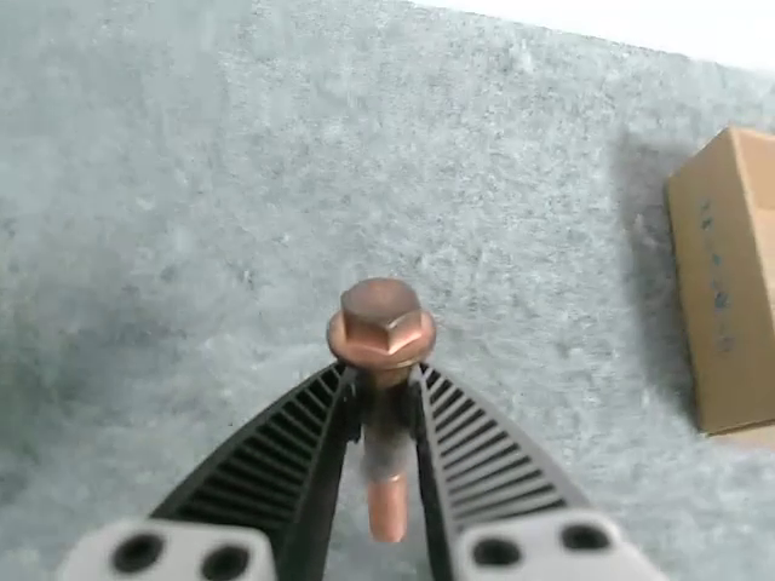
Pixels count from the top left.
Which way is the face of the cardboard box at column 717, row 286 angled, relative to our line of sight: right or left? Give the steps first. Normal (right, down, forward): x=-0.97, y=-0.19, z=-0.17
Result: left
